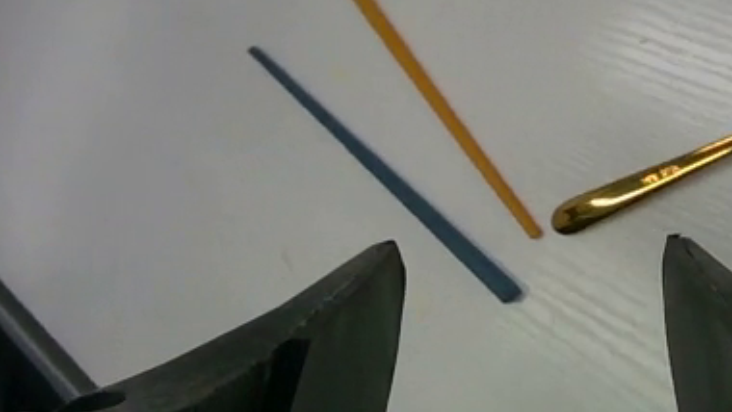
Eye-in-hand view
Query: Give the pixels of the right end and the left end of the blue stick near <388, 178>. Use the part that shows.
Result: <517, 300> and <252, 48>
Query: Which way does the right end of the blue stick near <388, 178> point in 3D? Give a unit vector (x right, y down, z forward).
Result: x=0.57, y=0.58, z=-0.59
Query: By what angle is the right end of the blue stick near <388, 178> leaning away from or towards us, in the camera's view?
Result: 38° towards us
